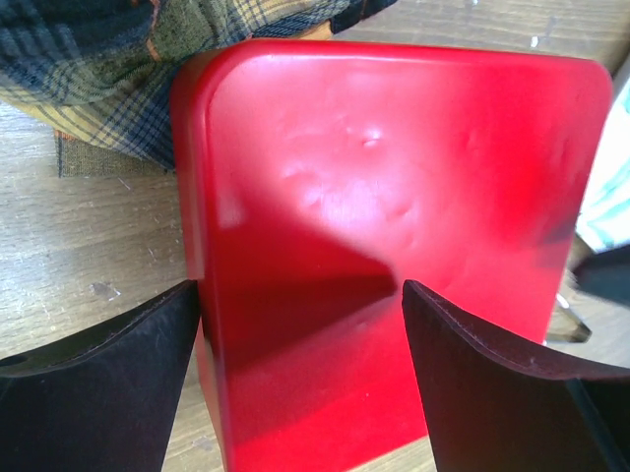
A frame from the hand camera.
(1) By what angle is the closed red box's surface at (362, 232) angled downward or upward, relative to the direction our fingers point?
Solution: Upward by 28 deg.
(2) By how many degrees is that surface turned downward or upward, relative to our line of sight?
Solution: Downward by 22 deg.
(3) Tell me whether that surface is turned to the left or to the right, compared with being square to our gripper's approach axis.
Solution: To the right.
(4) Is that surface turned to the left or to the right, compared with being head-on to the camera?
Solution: To the right.
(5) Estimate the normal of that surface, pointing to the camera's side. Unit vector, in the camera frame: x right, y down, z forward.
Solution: x=0.40, y=0.33, z=-0.85
